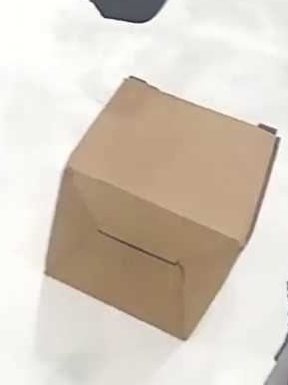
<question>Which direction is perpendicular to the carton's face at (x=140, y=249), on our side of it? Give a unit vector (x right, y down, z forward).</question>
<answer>x=-0.33, y=0.60, z=-0.73</answer>
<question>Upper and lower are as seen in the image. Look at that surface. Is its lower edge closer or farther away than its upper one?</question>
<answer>Farther away</answer>
